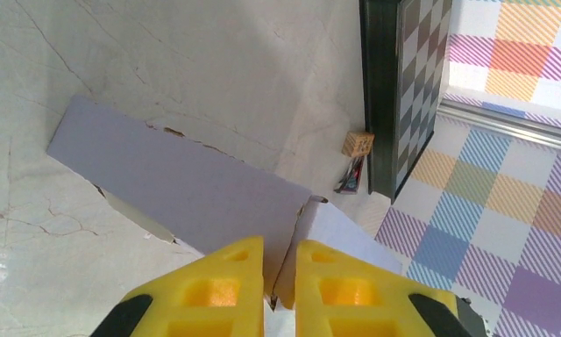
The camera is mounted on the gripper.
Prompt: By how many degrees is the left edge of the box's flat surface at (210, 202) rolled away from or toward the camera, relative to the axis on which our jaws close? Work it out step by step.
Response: Normal (right, down, forward): x=-0.44, y=-0.20, z=-0.87
Line between the fingertips: x=1.00, y=-0.01, z=0.01
Result: 27° away

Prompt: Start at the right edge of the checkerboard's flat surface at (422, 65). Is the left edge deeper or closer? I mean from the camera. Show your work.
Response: Normal (right, down, forward): x=0.78, y=0.38, z=-0.50
Result: closer

